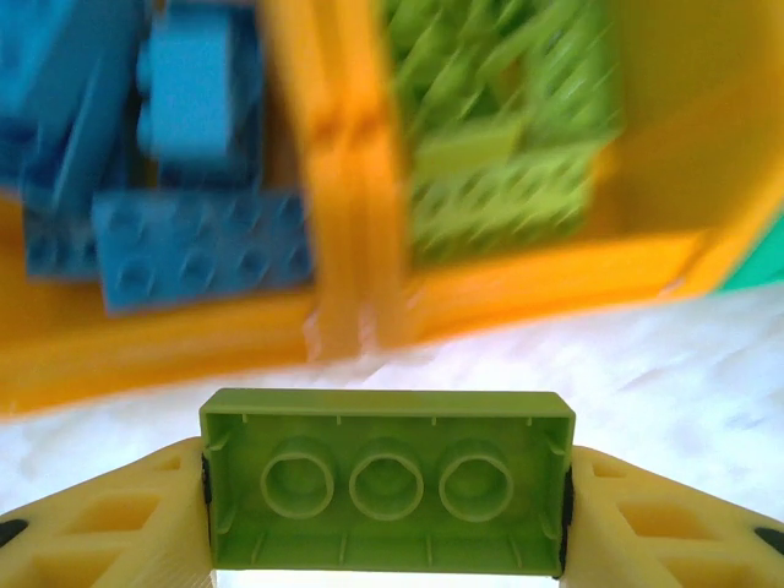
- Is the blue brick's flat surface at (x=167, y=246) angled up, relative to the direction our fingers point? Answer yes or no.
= yes
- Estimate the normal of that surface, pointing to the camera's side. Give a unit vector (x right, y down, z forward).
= [0.33, -0.02, -0.94]
